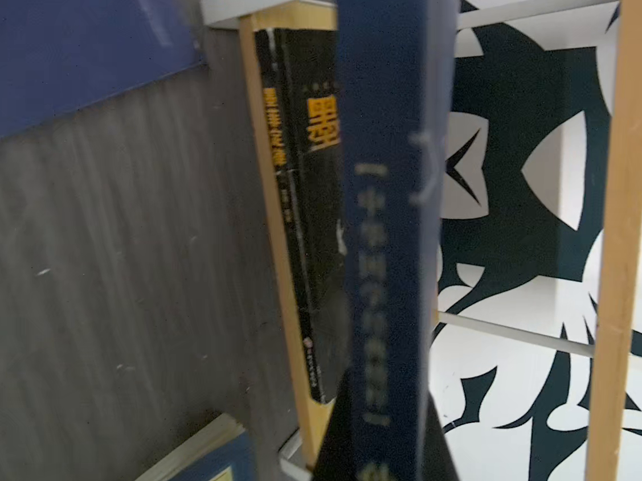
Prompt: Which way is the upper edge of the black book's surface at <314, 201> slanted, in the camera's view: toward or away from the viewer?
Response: Toward the viewer

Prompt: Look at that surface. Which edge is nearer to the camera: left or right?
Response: The left edge

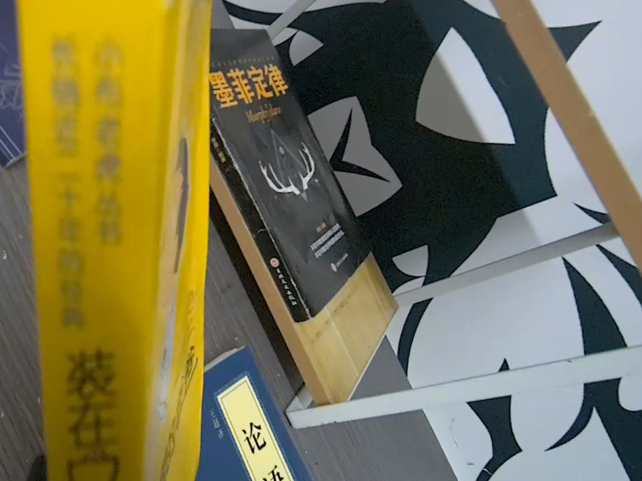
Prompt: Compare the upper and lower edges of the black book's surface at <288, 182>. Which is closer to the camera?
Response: The lower edge

